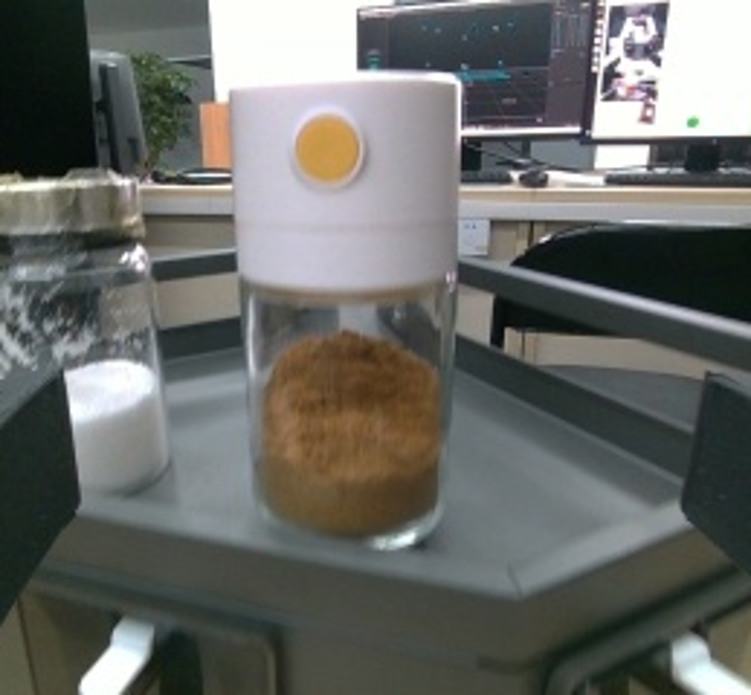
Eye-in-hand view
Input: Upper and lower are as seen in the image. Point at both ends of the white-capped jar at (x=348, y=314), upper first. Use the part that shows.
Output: (x=349, y=74) and (x=347, y=545)
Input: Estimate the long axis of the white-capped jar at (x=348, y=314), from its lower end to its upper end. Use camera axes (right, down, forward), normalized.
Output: [0.02, -0.95, -0.31]
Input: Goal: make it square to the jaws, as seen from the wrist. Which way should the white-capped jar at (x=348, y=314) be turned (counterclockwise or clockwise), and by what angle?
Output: Turn it 1° clockwise.
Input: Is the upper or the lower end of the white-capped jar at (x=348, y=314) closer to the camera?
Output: The upper end.
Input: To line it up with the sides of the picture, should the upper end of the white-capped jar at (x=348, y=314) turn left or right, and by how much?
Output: 0°.
